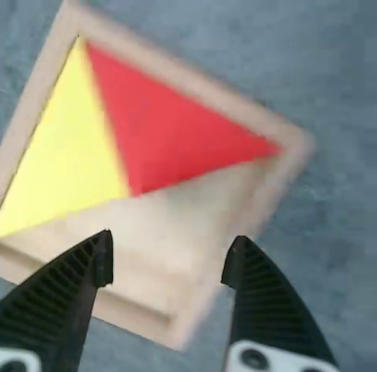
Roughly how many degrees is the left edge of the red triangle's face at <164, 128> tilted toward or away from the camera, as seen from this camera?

toward by 4 deg

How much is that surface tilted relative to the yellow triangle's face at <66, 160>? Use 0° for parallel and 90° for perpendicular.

1 deg

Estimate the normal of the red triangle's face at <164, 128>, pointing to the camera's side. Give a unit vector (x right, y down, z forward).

x=0.14, y=0.21, z=-0.97

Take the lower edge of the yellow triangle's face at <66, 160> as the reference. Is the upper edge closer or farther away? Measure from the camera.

closer

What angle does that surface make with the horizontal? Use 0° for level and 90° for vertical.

2 deg

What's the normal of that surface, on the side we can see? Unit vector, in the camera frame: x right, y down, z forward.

x=0.13, y=0.23, z=-0.96

